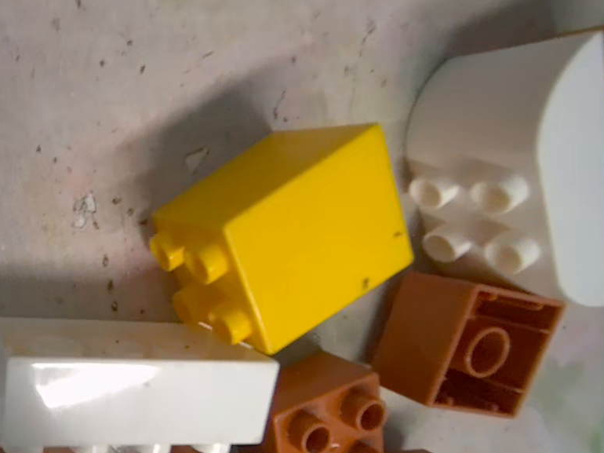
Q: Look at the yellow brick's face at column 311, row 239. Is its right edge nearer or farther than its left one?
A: Farther.
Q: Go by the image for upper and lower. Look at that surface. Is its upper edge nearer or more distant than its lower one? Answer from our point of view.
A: Nearer.
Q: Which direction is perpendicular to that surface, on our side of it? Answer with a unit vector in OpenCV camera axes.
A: [0.64, 0.15, -0.76]
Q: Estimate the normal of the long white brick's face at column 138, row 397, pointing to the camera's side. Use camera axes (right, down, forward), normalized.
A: [0.63, 0.18, -0.75]
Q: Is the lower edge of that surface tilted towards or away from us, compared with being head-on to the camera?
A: Away.
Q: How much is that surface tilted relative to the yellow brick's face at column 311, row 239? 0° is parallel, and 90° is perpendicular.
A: 2 degrees.
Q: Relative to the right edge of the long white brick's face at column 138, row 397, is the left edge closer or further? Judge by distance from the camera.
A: Closer.
